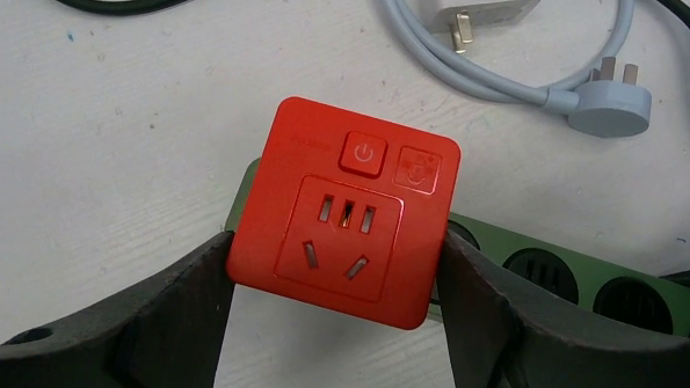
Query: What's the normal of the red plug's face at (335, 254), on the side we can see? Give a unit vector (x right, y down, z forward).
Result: [0.01, -0.18, -0.98]
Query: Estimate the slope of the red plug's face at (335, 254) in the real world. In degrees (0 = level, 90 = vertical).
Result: 6 deg
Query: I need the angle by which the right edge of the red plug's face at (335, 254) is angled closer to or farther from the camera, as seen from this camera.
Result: closer to the camera by 1 deg
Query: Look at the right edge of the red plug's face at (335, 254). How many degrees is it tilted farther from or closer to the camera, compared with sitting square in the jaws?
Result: farther from the camera by 2 deg
